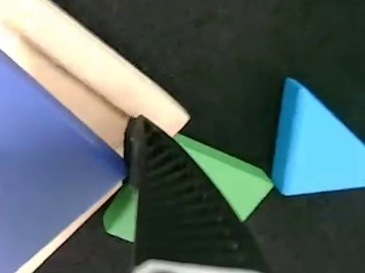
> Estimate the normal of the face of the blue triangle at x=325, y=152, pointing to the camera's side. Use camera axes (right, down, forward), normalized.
x=0.30, y=0.45, z=-0.84
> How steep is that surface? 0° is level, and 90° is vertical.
3 deg.
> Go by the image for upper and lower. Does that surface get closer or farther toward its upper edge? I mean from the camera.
Closer.
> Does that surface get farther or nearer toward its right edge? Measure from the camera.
Farther.
